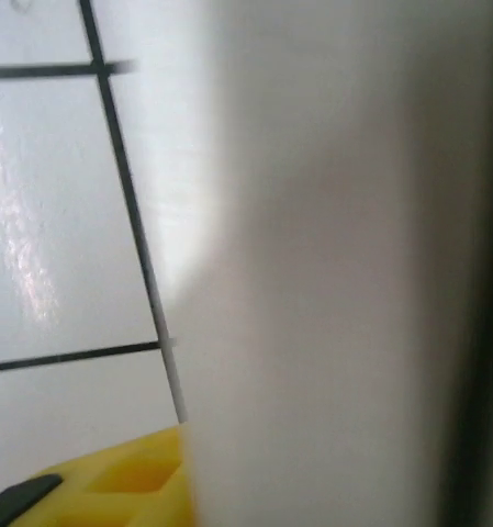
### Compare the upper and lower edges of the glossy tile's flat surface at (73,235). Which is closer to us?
the upper edge

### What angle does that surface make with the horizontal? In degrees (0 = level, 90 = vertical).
0 deg

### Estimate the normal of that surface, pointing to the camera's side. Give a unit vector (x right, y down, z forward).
(-0.04, 0.32, -0.95)

